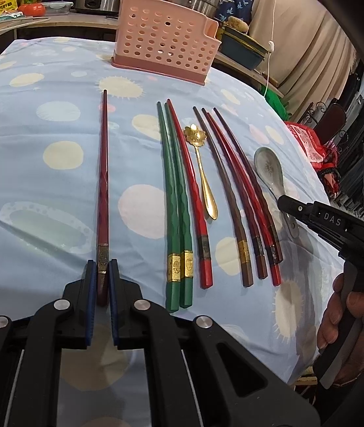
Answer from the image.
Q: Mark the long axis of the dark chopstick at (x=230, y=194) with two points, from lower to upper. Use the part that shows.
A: (x=248, y=286) and (x=194, y=106)
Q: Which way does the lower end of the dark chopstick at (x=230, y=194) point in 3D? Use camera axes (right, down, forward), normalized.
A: x=0.13, y=0.88, z=-0.46
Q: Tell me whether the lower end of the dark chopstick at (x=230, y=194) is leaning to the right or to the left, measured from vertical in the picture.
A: To the right
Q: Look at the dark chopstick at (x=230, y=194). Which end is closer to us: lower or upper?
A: The lower end
